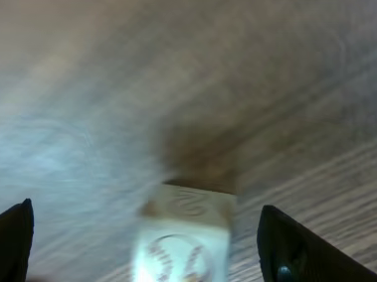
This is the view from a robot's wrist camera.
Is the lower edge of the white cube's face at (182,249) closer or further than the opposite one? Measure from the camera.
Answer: Further.
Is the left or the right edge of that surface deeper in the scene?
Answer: The left edge.
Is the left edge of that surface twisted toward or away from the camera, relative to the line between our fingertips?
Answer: Away from the camera.
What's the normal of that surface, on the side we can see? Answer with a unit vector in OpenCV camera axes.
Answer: x=-0.19, y=0.15, z=-0.97
